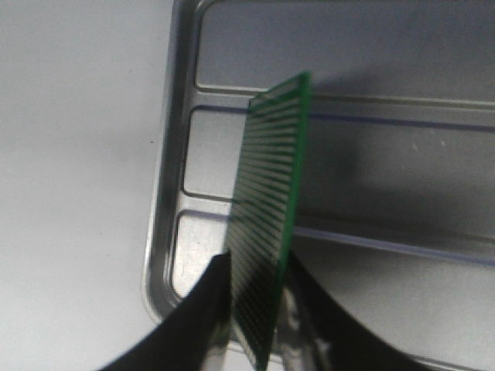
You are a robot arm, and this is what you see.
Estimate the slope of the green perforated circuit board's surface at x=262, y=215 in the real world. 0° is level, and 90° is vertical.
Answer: 56°
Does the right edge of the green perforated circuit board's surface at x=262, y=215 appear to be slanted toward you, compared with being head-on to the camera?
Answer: Yes
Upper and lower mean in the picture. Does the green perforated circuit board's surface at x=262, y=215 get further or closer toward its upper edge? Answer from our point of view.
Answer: Further
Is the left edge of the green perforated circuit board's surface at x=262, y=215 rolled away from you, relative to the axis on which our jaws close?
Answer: Yes
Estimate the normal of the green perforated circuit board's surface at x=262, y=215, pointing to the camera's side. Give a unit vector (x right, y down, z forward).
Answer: x=-0.94, y=-0.18, z=-0.29
